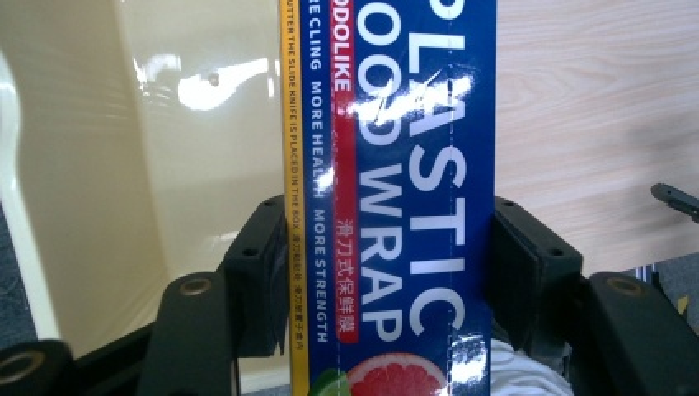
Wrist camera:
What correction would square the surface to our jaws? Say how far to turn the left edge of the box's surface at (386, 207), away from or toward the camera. turn it away from the camera by 5 degrees
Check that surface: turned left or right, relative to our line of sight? right
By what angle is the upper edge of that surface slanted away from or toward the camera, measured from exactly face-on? toward by 5 degrees
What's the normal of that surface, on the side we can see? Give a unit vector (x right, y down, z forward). x=0.09, y=0.06, z=-0.99
